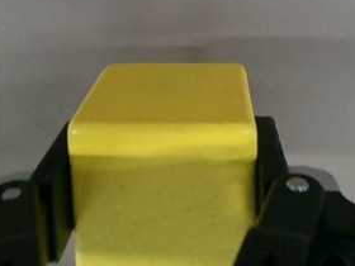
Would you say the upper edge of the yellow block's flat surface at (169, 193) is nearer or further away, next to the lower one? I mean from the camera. Nearer.
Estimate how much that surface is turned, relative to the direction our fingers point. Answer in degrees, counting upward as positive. -4
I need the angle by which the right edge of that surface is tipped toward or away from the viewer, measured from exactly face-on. Toward by 7°.
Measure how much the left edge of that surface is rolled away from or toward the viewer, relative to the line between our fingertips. Away by 3°.
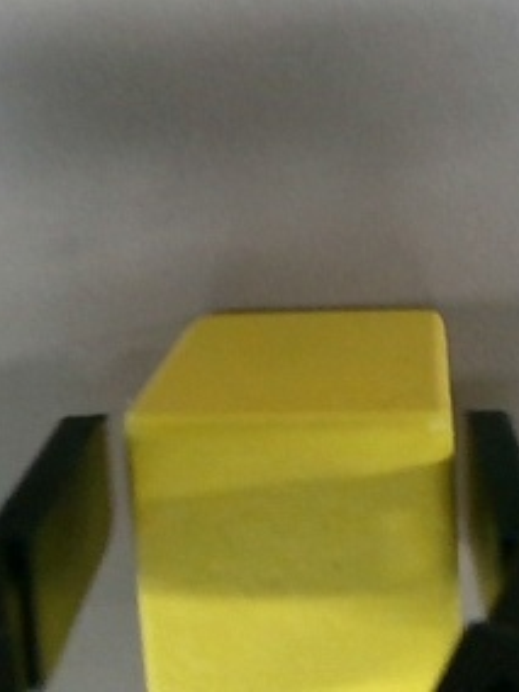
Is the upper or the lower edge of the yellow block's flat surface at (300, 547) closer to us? Upper.
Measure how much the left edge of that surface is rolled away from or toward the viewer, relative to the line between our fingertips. Away by 5°.
